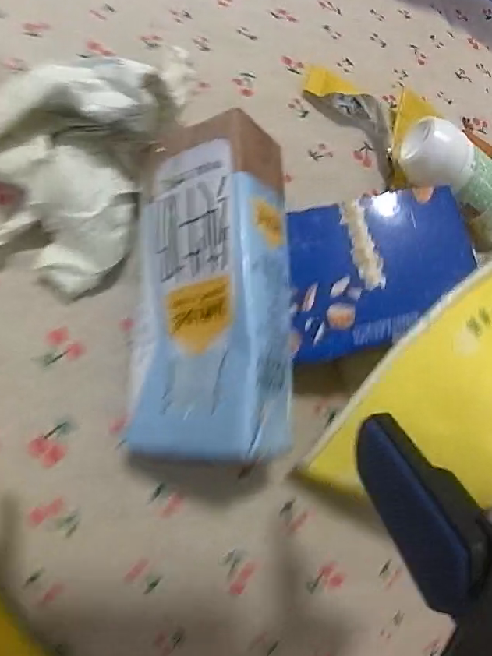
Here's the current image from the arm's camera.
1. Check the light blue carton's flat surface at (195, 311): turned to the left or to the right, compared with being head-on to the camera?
To the left
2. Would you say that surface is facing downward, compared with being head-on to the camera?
No
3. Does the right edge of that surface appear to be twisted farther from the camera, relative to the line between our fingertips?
No
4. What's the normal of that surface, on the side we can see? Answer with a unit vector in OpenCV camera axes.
x=-0.49, y=-0.17, z=-0.86
